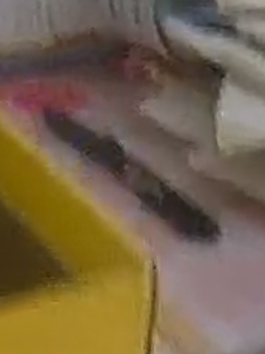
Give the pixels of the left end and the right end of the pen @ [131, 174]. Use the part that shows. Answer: [45, 109] and [216, 239]
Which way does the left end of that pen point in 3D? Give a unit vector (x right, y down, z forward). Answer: (-0.56, -0.42, 0.71)
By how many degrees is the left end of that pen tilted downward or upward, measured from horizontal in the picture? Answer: Upward by 37°
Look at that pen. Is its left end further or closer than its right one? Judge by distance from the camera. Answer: Further
